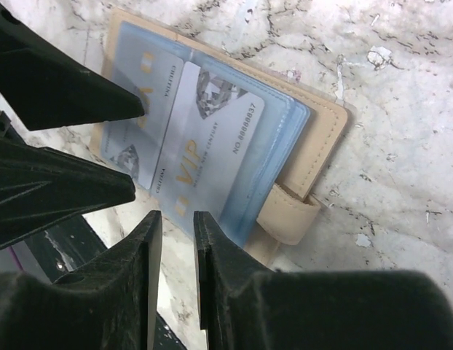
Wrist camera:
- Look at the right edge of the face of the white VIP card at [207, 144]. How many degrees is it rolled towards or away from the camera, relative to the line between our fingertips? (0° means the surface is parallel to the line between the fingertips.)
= towards the camera by 45°
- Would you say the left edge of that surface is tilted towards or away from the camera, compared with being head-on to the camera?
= away from the camera
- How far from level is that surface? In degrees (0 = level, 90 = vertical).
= 4°
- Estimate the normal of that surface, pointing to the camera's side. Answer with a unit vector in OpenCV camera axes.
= (-0.62, 0.15, -0.77)
